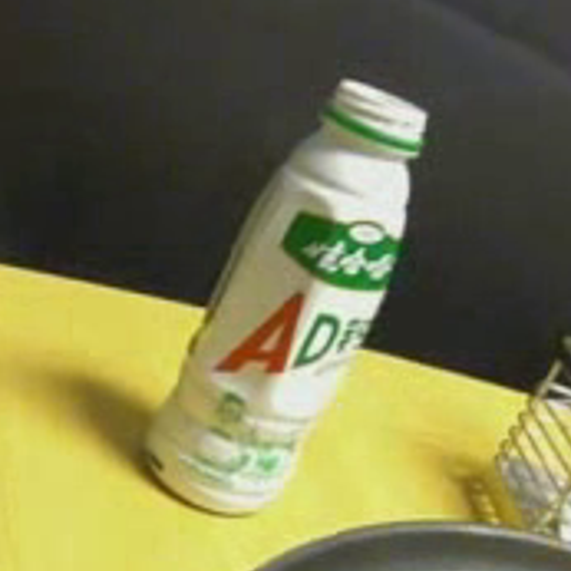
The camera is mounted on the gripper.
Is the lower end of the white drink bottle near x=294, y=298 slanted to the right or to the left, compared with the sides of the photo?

to the left

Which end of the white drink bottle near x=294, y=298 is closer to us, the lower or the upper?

the upper end

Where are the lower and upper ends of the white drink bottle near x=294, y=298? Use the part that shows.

x=194, y=503 and x=383, y=91

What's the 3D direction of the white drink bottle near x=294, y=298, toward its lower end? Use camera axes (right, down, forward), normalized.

x=-0.38, y=0.90, z=0.21

